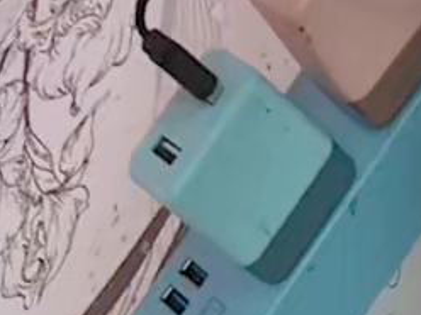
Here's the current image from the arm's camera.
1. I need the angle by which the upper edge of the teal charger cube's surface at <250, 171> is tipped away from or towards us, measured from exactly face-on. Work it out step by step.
Normal (right, down, forward): [0.43, 0.28, -0.86]
Result: towards us by 19 deg
